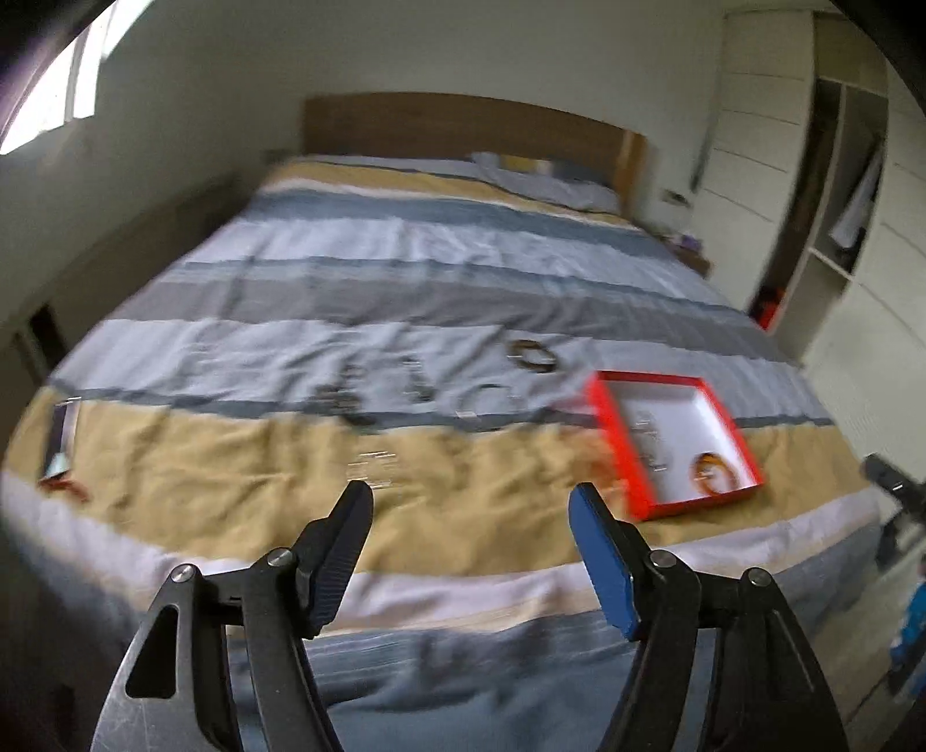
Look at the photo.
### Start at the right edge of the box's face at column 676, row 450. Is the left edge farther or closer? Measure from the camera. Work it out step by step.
Normal (right, down, forward): [0.10, -0.75, -0.65]
Result: closer

